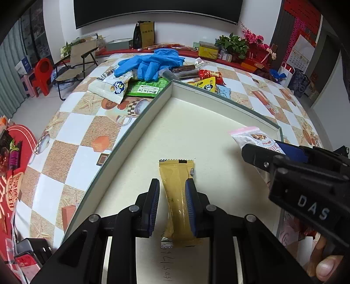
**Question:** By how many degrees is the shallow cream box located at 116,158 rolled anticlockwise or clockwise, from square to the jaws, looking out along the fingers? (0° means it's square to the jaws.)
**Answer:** clockwise by 34°

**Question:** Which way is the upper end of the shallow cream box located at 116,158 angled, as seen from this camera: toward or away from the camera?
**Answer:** away from the camera

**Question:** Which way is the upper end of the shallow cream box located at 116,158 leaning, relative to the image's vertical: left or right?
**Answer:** right

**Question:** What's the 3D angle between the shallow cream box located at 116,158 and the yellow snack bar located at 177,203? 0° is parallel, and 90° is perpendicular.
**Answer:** 25°

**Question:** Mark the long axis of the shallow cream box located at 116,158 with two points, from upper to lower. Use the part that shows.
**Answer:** 175,83 and 70,240

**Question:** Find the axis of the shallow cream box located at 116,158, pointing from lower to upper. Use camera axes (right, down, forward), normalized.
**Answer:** x=0.39, y=-0.74, z=0.56

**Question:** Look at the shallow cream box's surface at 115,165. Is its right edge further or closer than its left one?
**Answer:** further

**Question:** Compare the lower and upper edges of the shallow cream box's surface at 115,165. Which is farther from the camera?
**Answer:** the lower edge

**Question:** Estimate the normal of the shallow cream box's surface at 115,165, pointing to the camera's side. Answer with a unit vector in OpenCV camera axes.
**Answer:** x=0.92, y=0.35, z=-0.17

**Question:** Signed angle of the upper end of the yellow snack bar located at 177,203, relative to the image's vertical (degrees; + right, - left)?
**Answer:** -3

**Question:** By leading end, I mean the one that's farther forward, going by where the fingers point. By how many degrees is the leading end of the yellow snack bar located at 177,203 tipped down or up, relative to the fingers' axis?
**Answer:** up by 38°

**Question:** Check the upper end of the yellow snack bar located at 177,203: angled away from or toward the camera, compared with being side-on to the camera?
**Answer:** away from the camera

